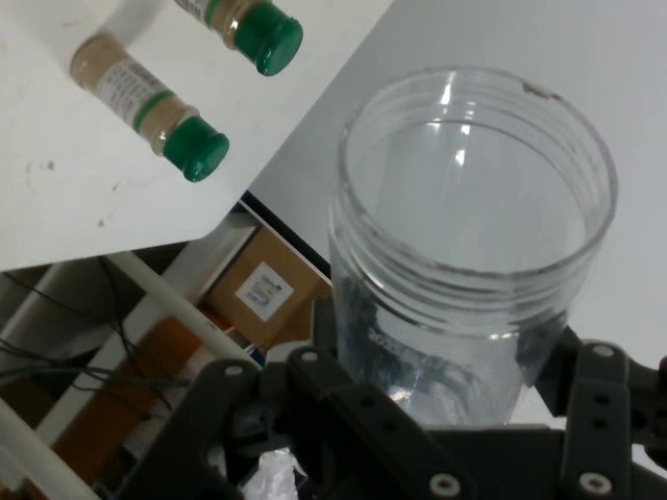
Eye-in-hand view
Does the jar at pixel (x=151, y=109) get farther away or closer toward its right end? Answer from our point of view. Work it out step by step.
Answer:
Ends: right (x=217, y=166); left (x=79, y=48)
Axis, left to right (right, down, forward): x=0.76, y=0.65, z=-0.09
Result: closer
